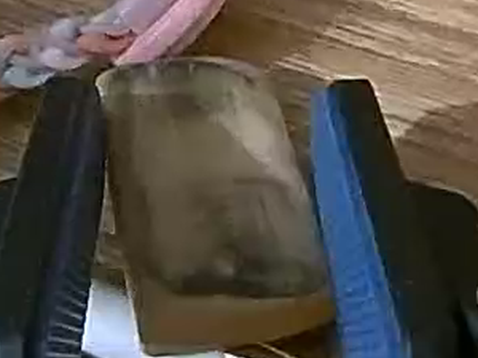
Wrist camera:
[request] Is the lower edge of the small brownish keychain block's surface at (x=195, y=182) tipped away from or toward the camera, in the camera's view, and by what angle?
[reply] 27° toward the camera
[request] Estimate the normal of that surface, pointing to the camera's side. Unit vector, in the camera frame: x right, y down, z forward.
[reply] x=0.02, y=-0.46, z=-0.89
